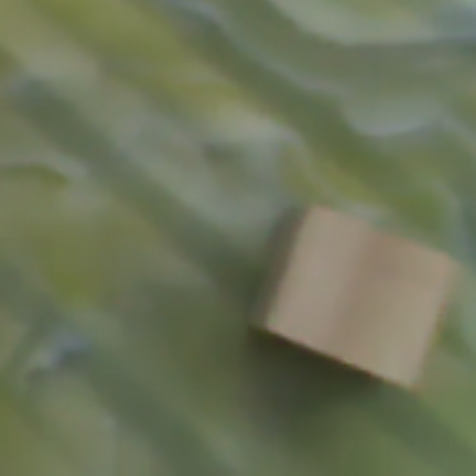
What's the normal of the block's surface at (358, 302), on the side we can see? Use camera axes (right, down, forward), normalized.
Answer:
(0.14, -0.08, -0.99)
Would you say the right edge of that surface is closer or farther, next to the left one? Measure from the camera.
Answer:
Farther.
